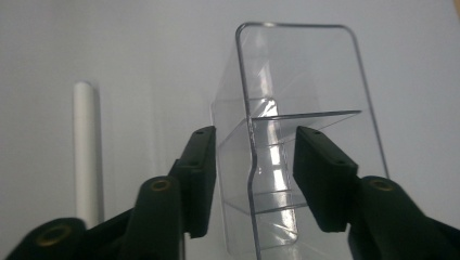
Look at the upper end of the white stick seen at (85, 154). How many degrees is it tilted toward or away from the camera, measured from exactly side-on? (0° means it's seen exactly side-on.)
9 degrees away
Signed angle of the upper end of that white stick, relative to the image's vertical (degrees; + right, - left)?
-2
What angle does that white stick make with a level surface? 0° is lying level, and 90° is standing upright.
0 degrees
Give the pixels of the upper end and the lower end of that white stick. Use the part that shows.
(83, 82) and (88, 228)
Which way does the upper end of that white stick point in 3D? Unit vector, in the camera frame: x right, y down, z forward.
x=-0.14, y=-0.97, z=0.18
